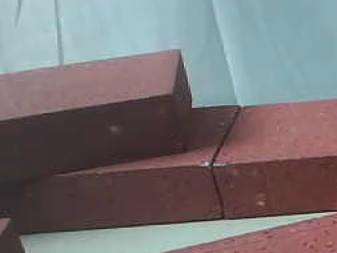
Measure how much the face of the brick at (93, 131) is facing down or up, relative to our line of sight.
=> Down by 24°.
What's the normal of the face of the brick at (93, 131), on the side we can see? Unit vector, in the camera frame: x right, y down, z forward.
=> (-0.03, 0.39, -0.92)
